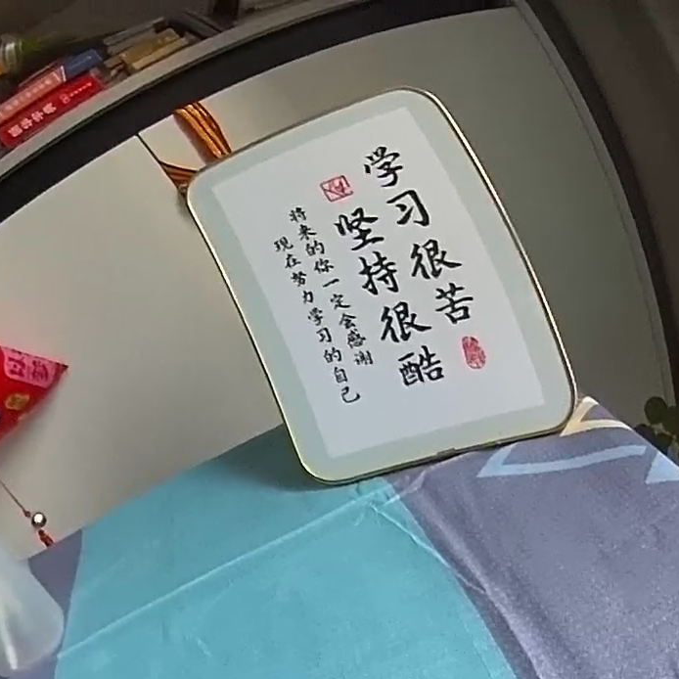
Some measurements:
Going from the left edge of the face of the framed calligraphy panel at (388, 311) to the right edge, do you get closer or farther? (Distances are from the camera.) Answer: closer
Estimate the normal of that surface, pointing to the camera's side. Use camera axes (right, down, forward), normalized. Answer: [-0.22, -0.07, -0.97]
